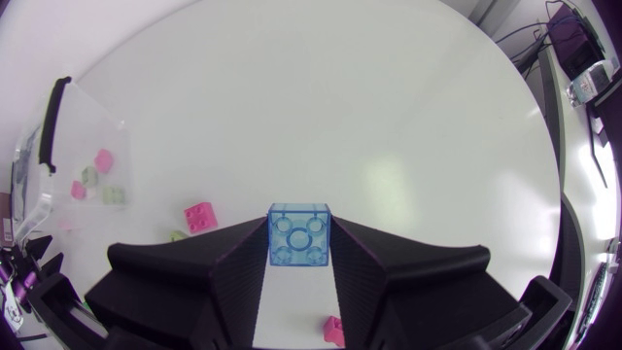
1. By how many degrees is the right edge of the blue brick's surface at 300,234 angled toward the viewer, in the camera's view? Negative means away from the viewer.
3
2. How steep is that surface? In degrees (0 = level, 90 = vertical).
8°
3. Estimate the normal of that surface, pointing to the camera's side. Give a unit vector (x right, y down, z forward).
x=-0.01, y=-0.03, z=-1.00
